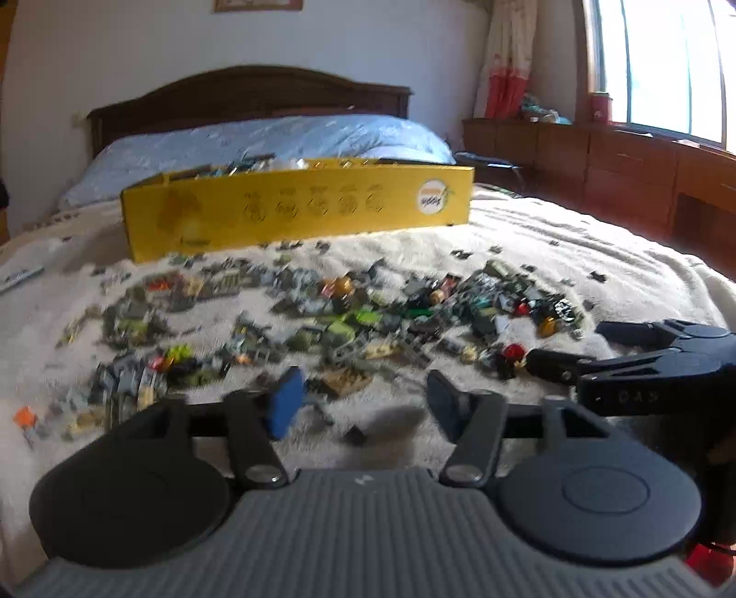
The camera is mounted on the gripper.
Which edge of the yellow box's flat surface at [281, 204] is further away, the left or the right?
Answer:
the right edge
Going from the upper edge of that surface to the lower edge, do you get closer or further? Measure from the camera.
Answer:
further
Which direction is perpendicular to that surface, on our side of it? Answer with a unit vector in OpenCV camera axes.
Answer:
[0.42, 0.43, -0.80]
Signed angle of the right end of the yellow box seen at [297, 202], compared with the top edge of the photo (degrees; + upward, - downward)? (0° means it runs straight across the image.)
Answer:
6
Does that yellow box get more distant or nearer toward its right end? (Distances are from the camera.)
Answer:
more distant
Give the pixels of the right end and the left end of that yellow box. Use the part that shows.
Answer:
[473, 192] and [125, 230]
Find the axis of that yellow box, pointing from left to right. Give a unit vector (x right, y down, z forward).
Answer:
[0.90, -0.18, 0.38]
